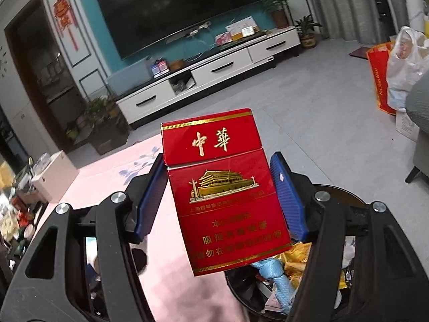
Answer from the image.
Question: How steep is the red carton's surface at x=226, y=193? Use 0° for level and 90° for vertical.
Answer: 44 deg

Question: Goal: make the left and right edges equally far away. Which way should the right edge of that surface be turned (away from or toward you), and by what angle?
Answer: Turn it 6 deg toward me

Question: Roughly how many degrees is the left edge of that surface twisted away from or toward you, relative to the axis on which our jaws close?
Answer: 5 deg toward

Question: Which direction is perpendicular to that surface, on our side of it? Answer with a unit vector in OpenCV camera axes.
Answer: (0.06, -0.24, -0.97)

